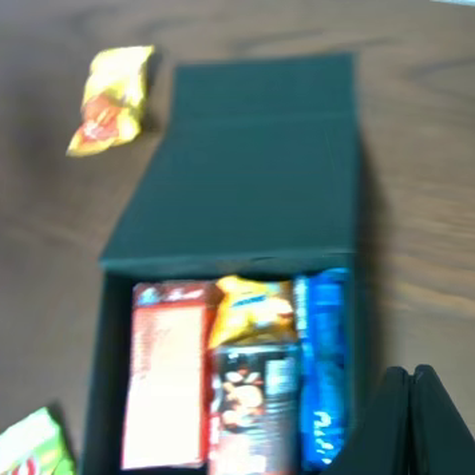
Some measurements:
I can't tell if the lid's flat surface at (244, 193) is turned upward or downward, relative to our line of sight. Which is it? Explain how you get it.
Normal (right, down, forward): [-0.27, -0.69, -0.67]
Result: Up

